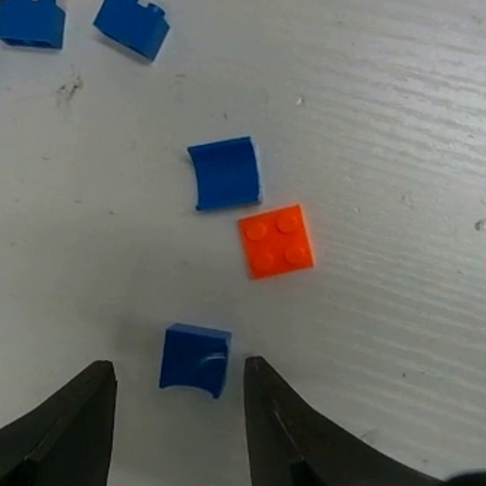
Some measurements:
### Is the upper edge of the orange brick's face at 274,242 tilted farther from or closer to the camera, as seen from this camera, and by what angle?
1° farther

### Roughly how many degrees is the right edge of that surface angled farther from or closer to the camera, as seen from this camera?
5° closer

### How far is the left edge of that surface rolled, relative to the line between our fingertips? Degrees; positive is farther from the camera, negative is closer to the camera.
12

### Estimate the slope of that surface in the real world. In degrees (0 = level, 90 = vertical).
2°

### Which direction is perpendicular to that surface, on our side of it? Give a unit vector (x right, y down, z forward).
x=-0.14, y=-0.01, z=-0.99

